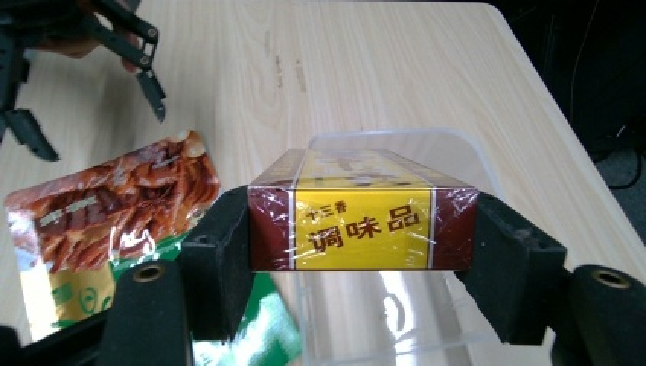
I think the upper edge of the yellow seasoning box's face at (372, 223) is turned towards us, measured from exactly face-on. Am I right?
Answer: yes
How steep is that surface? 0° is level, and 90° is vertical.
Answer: 39 degrees
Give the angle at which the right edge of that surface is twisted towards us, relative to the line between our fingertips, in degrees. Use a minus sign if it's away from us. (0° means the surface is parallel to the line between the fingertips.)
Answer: -1
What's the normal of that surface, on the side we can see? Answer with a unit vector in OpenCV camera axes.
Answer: [0.03, 0.18, -0.98]
